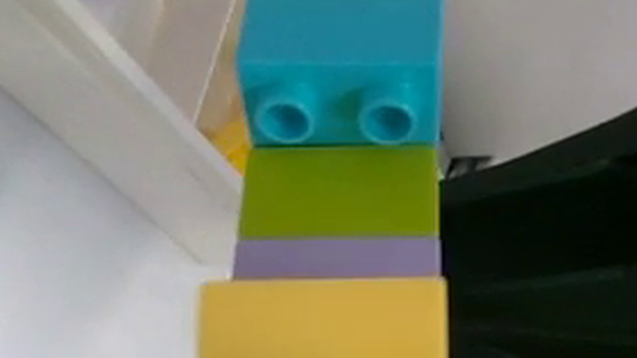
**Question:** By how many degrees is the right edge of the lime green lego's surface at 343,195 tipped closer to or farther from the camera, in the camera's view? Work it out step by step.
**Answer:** Normal (right, down, forward): (-0.07, -0.64, -0.77)
Result: 3° closer to the camera

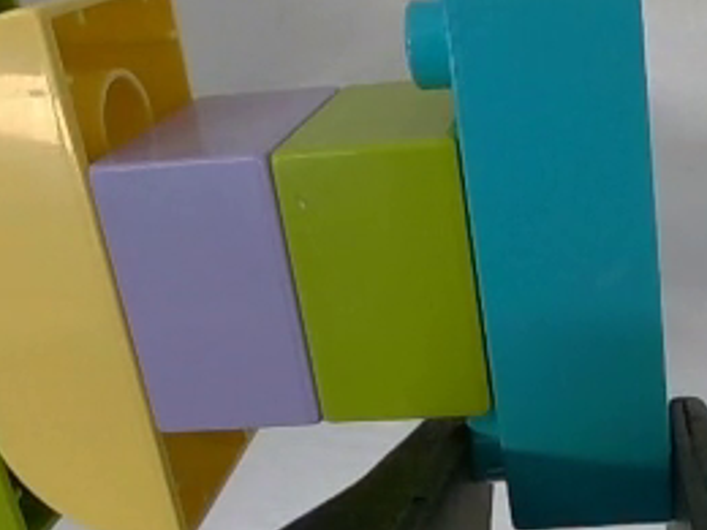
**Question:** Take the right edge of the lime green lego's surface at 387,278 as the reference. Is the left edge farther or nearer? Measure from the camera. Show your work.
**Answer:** Normal (right, down, forward): (-0.22, 0.36, -0.91)
Result: farther

